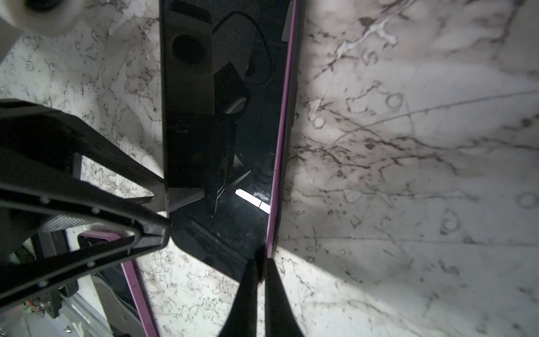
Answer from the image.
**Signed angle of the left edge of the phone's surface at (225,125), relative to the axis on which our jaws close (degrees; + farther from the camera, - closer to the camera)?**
22

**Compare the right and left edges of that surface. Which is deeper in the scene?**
Left

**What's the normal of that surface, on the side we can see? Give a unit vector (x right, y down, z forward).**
x=-0.33, y=0.25, z=-0.91

